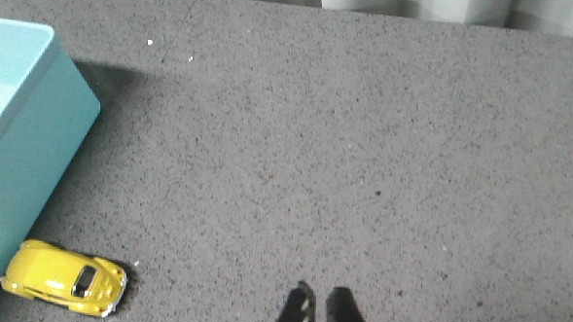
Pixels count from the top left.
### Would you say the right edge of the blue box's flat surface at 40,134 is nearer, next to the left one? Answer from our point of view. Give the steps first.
Normal (right, down, forward): (0.95, 0.22, -0.21)
Result: No

